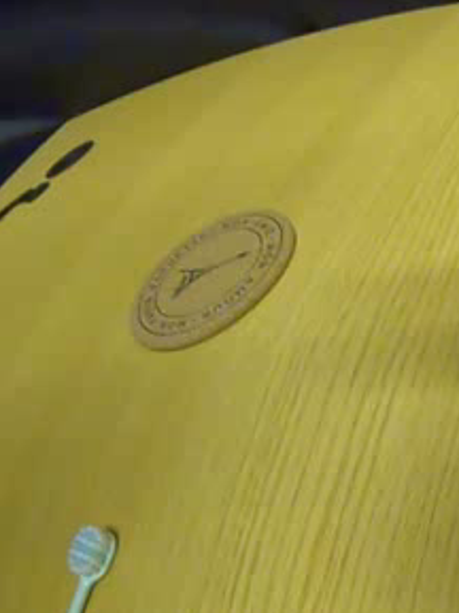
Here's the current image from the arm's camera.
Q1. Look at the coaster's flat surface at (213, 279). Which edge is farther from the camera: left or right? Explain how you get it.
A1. Normal (right, down, forward): (-0.54, -0.63, -0.56)
Result: Left

